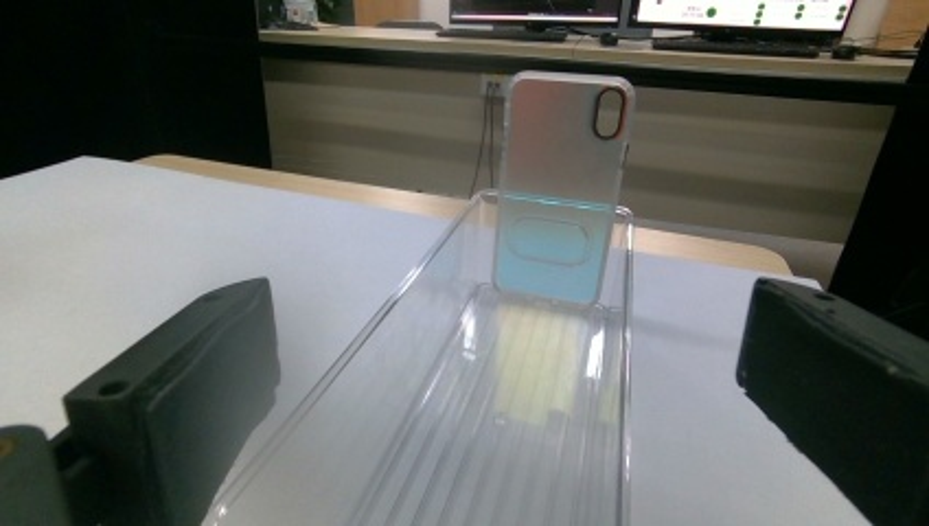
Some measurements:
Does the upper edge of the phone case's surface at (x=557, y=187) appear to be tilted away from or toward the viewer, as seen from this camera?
toward the viewer
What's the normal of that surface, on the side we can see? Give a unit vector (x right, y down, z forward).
x=-0.28, y=0.44, z=-0.85
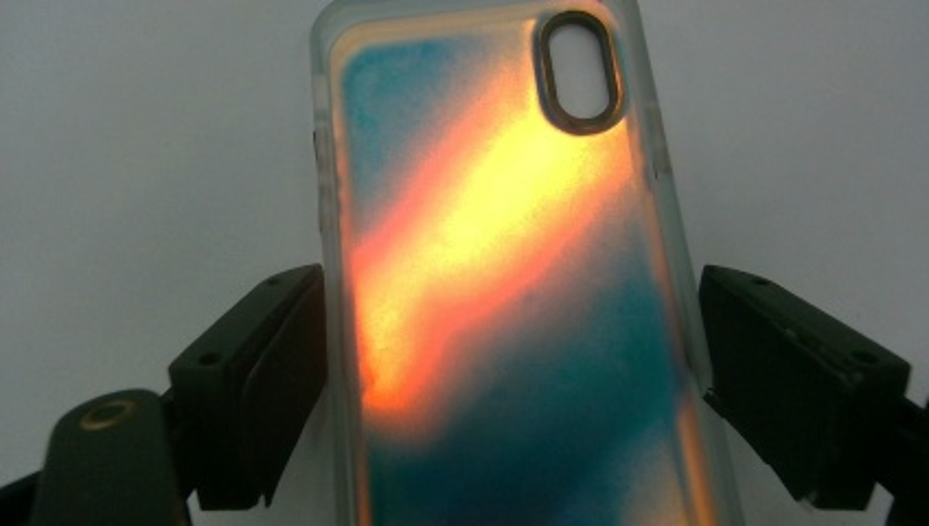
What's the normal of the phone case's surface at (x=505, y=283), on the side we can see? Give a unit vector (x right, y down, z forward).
x=-0.04, y=-0.16, z=-0.99
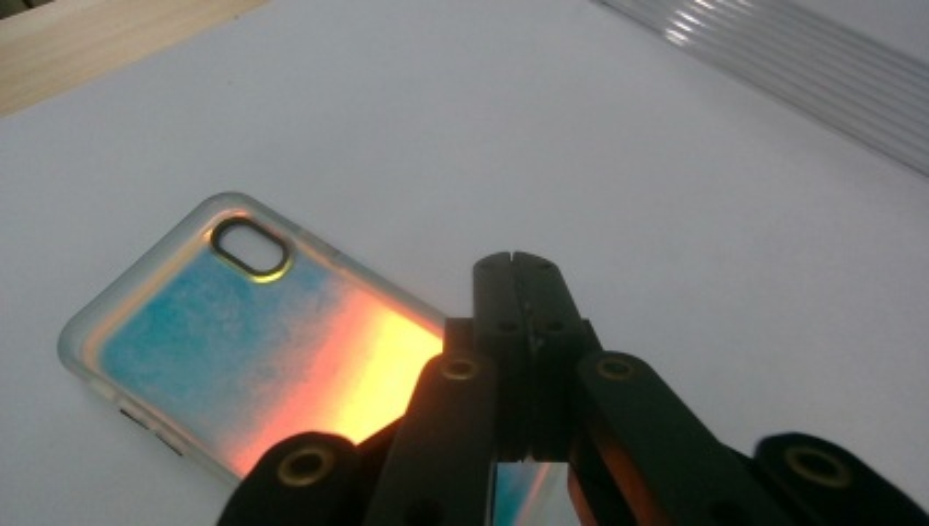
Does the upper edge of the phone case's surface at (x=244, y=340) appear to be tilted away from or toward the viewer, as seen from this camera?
away from the viewer
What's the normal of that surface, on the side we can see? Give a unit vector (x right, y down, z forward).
x=0.10, y=-0.49, z=-0.87
